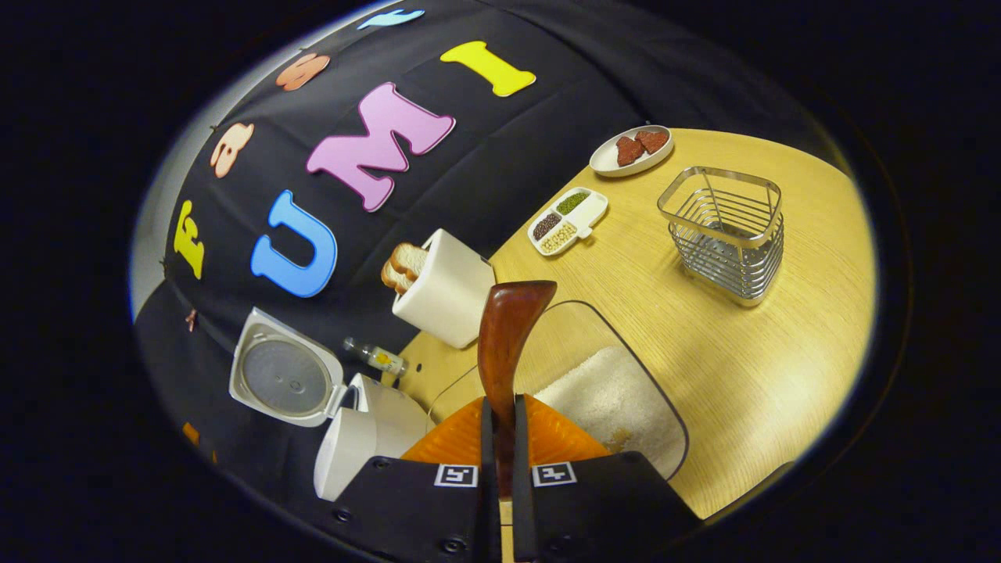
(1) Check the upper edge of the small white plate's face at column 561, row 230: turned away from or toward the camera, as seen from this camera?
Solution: Away from the camera.
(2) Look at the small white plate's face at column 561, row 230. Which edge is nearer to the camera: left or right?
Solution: The right edge.
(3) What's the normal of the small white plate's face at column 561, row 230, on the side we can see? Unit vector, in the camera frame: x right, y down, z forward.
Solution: [-0.75, -0.51, -0.42]
